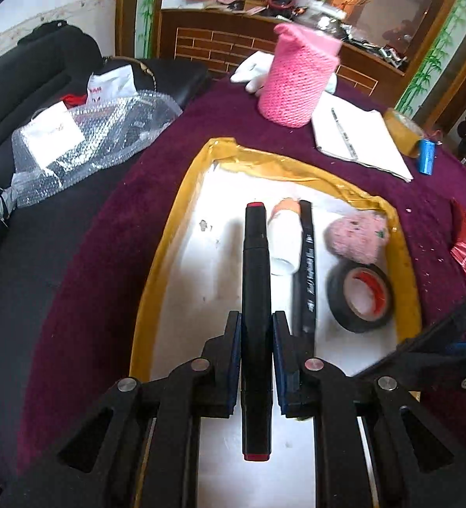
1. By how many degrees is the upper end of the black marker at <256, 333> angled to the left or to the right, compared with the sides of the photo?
1 degree left
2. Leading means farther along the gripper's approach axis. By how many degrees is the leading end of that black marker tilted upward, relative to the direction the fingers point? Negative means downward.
49
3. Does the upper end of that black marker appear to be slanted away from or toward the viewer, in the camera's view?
away
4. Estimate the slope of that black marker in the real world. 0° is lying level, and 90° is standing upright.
1 degree
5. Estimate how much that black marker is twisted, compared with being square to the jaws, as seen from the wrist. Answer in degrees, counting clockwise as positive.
-1
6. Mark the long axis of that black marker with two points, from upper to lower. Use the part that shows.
<254, 202> and <258, 461>
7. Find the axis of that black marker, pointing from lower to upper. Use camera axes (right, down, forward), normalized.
x=0.03, y=-0.89, z=0.45
